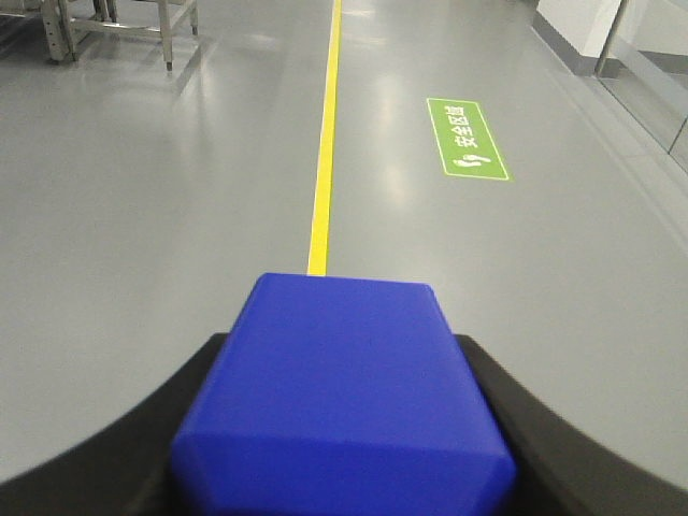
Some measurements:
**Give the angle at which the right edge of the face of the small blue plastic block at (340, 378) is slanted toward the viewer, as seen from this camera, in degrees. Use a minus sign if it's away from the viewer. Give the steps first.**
Normal (right, down, forward): x=0.07, y=-0.93, z=-0.37
Result: -7

